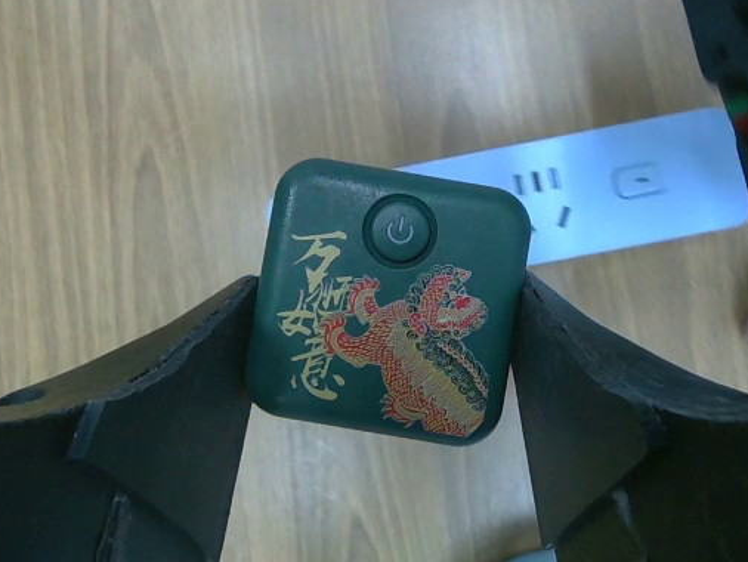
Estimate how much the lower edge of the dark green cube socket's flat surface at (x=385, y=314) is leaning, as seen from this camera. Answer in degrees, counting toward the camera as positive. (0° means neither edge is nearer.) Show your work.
Normal (right, down, forward): (-0.02, 0.07, -1.00)
Result: -7
